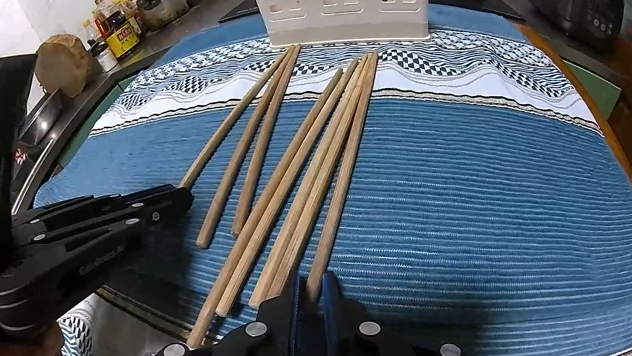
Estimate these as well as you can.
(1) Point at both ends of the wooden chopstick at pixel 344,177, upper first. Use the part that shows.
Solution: 375,52 and 309,301
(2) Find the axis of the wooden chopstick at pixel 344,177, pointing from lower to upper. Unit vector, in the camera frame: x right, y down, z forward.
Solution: x=0.27, y=-0.80, z=0.54
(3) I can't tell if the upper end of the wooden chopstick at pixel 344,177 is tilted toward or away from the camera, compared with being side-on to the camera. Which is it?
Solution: away
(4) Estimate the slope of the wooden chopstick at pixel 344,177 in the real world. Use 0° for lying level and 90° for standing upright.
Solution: 0°
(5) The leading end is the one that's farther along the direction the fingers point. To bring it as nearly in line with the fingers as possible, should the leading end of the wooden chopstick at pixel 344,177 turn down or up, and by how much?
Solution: turn it 49° down
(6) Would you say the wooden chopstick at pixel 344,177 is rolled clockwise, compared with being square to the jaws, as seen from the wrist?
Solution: yes
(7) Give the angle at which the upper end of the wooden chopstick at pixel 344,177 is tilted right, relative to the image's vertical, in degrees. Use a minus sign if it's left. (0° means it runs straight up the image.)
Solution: 15
